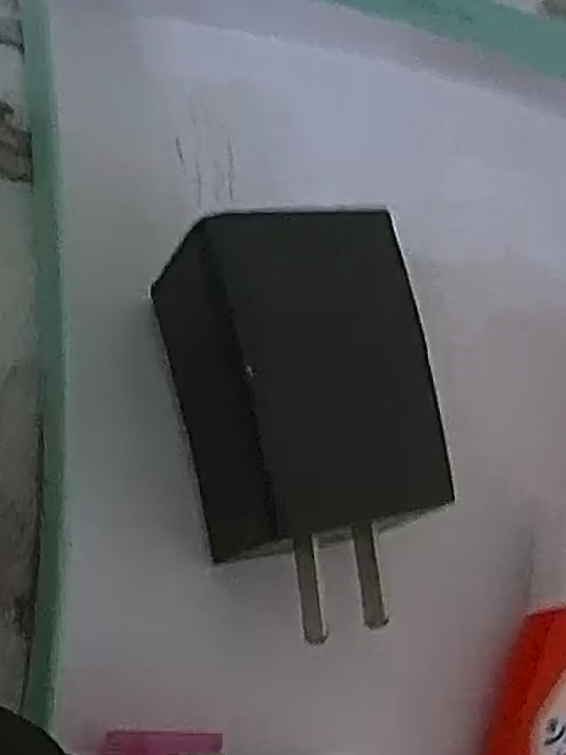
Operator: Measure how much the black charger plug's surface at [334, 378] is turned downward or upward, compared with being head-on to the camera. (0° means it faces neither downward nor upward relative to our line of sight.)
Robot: Up by 20 degrees
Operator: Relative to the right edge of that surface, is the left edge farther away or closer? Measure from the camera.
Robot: Closer
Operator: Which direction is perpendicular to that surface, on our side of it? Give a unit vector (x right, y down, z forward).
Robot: [0.45, -0.29, -0.84]
